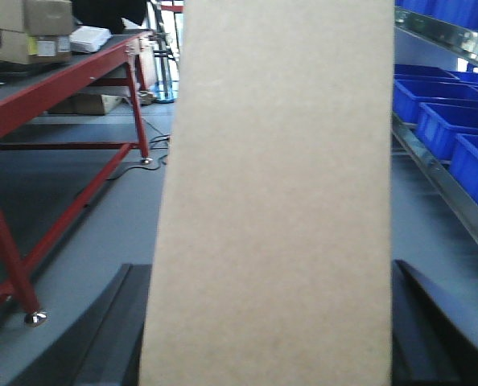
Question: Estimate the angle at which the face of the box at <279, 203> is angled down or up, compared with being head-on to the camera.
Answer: Up by 5 degrees

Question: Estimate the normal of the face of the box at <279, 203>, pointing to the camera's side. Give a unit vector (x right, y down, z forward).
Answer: (-0.05, -0.12, -0.99)

